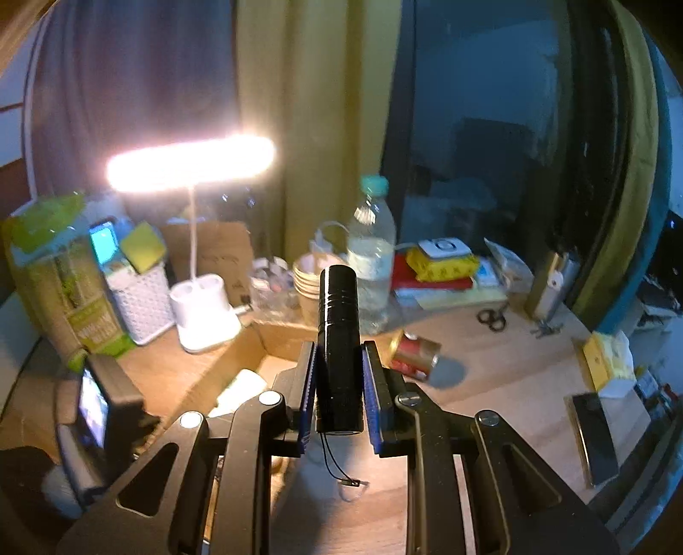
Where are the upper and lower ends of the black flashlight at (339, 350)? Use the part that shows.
(338, 264) and (339, 434)
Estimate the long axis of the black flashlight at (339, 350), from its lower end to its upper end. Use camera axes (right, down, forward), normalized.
(-0.01, -0.80, 0.60)
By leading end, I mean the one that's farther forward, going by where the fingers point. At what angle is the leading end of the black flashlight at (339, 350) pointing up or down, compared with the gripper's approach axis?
38 degrees up
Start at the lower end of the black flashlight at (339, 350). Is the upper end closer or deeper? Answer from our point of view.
Deeper
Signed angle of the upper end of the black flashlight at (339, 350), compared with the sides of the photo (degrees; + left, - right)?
1
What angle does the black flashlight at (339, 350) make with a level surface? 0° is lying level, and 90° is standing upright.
20 degrees
